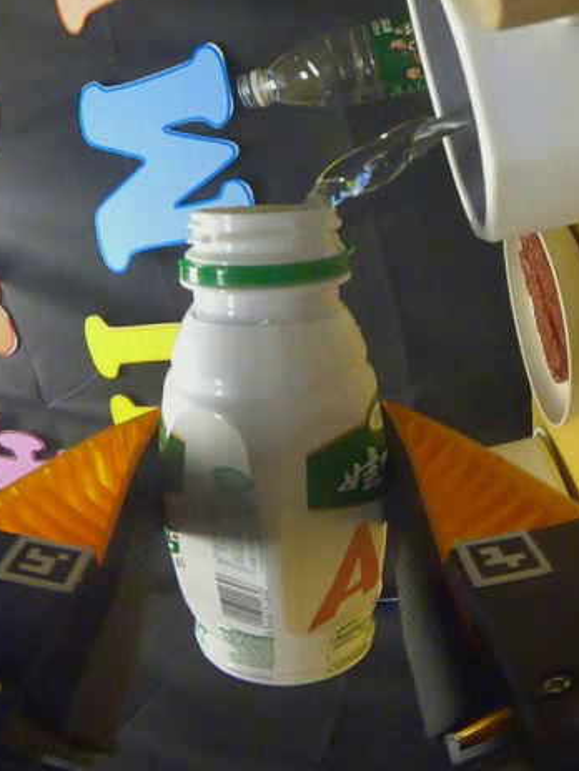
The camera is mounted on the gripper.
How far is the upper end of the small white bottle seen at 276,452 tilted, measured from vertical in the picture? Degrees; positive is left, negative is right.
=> 3
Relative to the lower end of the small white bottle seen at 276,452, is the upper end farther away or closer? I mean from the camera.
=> Closer.
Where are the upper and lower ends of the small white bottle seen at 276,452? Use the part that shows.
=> 264,206 and 292,684
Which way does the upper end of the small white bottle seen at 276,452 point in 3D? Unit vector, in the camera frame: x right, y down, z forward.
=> (-0.04, -0.97, -0.25)
